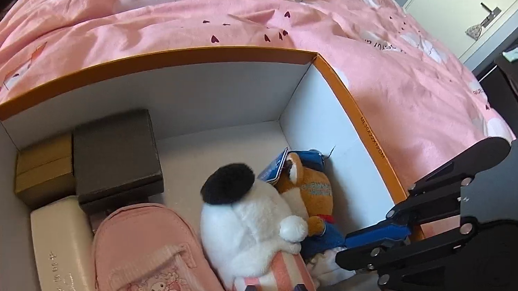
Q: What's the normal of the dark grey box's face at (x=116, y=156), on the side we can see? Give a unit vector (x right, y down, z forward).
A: x=0.30, y=-0.56, z=-0.77
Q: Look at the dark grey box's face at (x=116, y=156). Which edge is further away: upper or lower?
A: Upper
